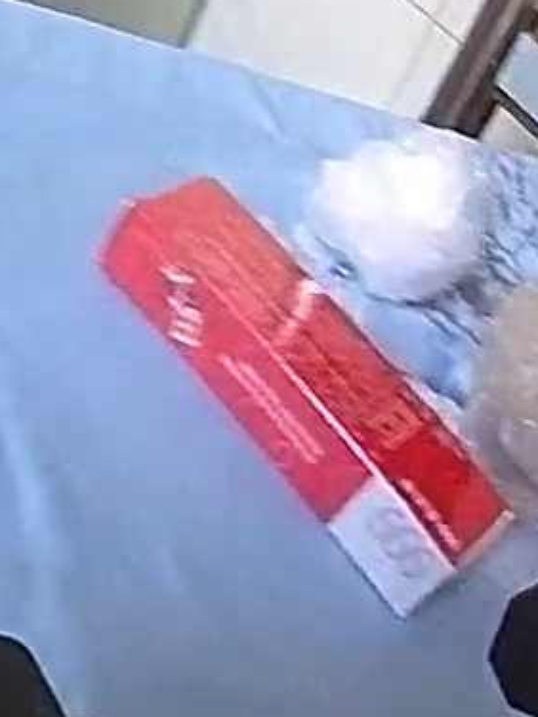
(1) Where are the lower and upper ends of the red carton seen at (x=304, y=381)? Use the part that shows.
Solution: (x=460, y=570) and (x=136, y=200)
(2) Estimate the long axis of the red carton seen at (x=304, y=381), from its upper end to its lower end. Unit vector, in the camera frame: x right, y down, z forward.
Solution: x=0.67, y=0.71, z=-0.19
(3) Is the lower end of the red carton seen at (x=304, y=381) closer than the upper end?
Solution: Yes.
